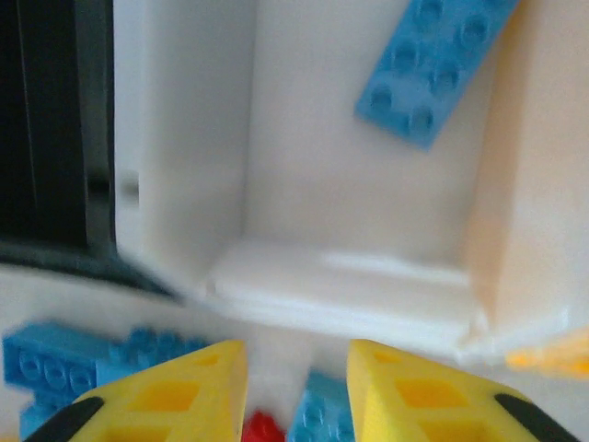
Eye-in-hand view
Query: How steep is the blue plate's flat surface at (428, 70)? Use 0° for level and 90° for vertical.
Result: 3 degrees
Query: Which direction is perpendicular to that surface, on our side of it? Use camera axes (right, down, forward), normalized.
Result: [-0.17, 0.27, -0.95]
